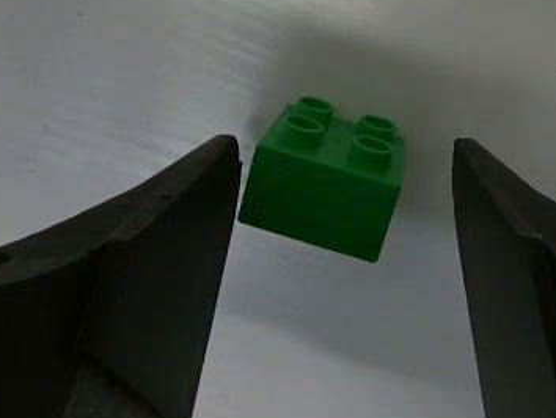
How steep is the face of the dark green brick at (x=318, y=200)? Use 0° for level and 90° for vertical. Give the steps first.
Normal (right, down, forward): (-0.24, 0.41, -0.88)
Up: (-0.22, 0.42, -0.88)
Result: 1 degree

